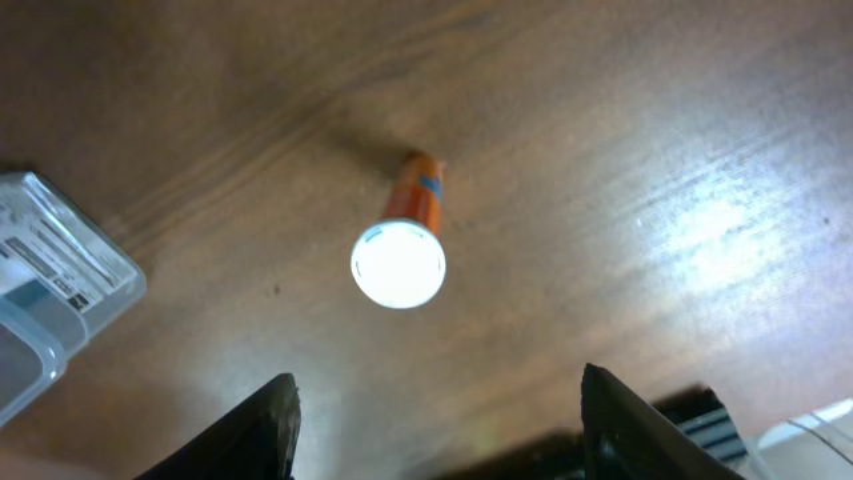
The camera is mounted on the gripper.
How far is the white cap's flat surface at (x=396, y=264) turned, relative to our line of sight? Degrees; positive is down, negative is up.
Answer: 22
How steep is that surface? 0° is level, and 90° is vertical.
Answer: 4°
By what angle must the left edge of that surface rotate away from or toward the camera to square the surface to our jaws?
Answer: turn it 2° toward the camera
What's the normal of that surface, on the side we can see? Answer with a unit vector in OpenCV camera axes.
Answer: [-0.04, 0.32, -0.95]
